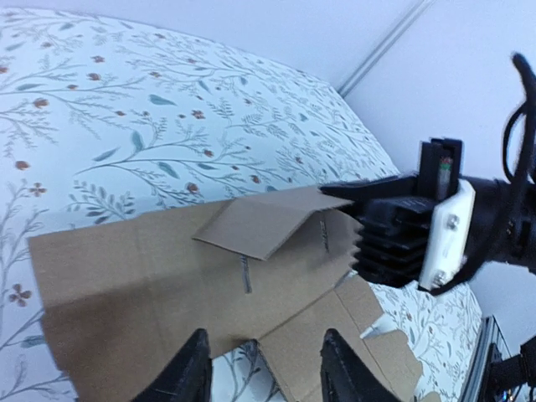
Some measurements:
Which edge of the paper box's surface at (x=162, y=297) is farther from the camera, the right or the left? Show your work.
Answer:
Normal (right, down, forward): x=0.74, y=-0.12, z=-0.66
Result: The right edge.
